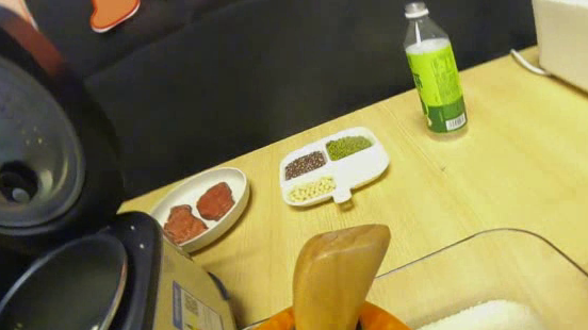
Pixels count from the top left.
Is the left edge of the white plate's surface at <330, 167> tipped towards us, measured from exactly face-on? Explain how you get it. Normal (right, down, forward): [-0.43, -0.77, -0.47]
Result: No.
